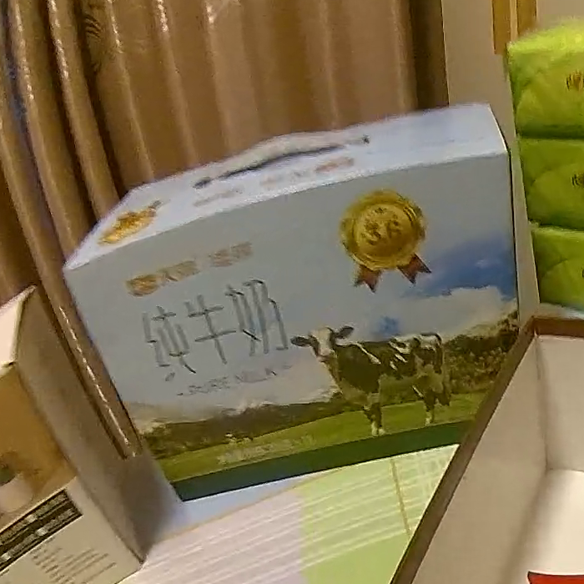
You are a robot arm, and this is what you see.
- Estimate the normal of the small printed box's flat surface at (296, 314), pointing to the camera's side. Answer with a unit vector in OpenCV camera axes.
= (-0.15, 0.45, -0.88)
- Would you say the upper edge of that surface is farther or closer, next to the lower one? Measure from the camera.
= Closer.
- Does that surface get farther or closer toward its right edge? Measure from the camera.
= Closer.
